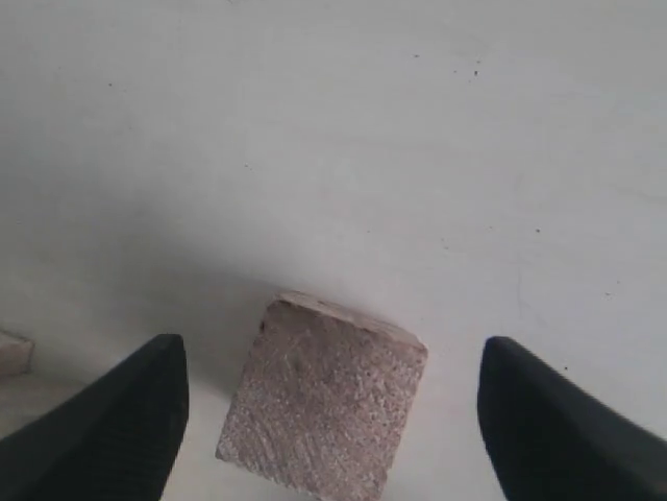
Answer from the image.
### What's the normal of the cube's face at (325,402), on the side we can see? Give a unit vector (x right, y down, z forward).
x=-0.05, y=-0.01, z=-1.00

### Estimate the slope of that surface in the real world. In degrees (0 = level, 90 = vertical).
3 degrees.

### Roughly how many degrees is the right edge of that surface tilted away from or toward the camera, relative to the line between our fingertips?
Toward by 4 degrees.

